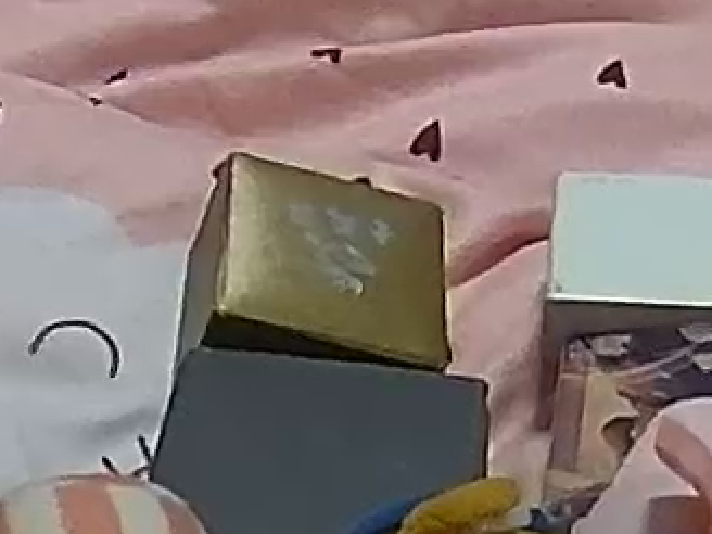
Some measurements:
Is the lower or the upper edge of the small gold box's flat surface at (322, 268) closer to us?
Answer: The lower edge
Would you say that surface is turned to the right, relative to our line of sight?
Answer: Yes
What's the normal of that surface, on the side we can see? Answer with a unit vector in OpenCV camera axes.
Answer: (0.29, -0.65, -0.70)
